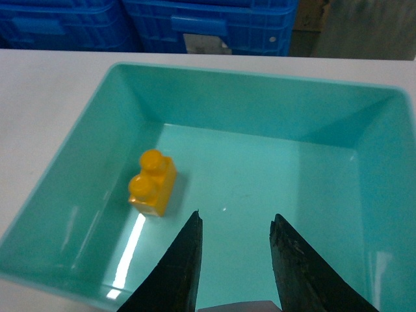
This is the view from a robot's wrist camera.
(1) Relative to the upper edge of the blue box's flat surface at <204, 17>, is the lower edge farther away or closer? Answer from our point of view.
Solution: farther away
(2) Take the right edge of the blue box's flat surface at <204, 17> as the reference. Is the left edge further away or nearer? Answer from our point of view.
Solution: further away
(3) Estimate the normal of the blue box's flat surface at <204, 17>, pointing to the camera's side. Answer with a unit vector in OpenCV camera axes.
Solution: x=-0.28, y=0.86, z=-0.43
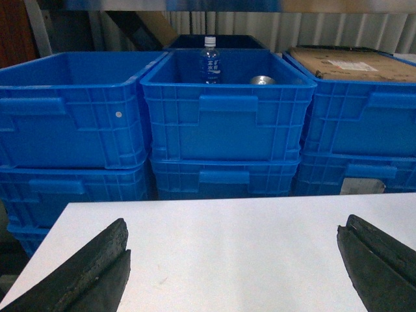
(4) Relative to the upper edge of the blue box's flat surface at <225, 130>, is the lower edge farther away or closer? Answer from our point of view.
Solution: farther away
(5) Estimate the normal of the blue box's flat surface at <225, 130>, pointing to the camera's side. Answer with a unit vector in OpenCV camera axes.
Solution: x=-0.02, y=0.54, z=-0.84
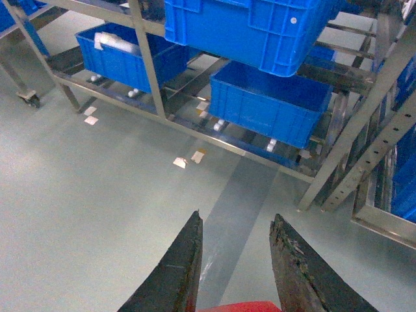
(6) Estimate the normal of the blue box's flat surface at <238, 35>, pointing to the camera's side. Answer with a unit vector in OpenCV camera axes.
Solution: x=-0.47, y=0.68, z=-0.56
